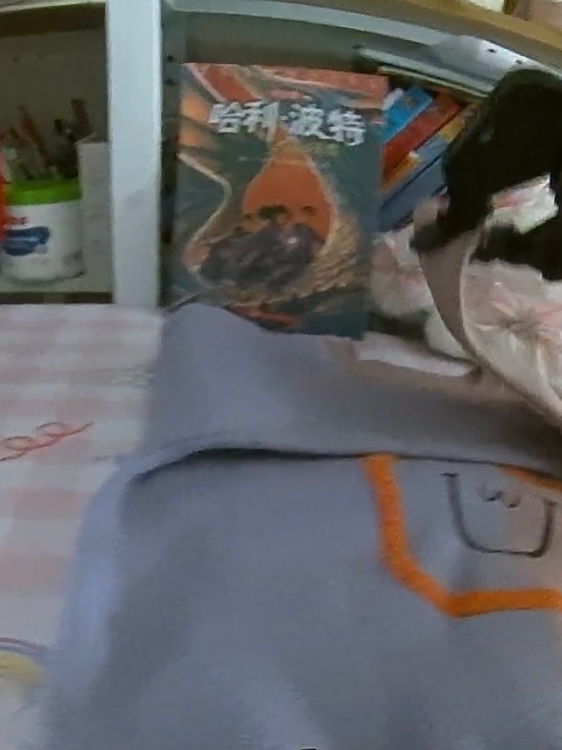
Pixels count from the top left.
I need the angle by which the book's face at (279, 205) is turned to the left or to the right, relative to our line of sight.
8° left.
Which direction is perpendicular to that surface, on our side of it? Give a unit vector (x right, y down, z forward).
(-0.14, 0.13, -0.98)
